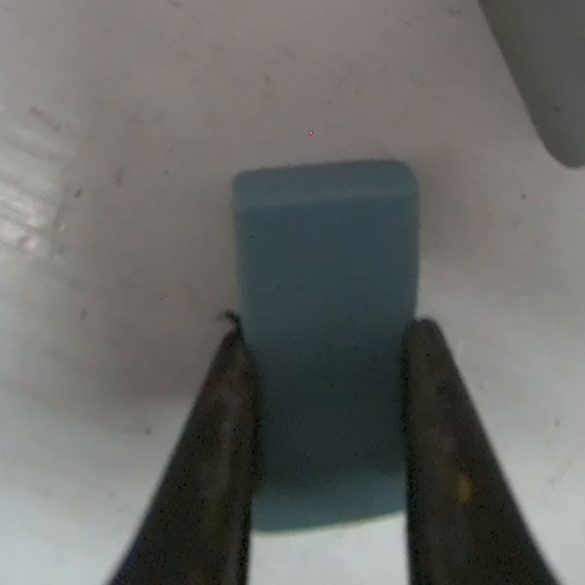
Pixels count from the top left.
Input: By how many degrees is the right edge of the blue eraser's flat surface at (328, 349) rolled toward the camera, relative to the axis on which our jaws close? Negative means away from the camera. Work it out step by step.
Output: Normal (right, down, forward): x=0.07, y=0.46, z=-0.88
Line between the fingertips: x=1.00, y=0.00, z=-0.04
Result: -6
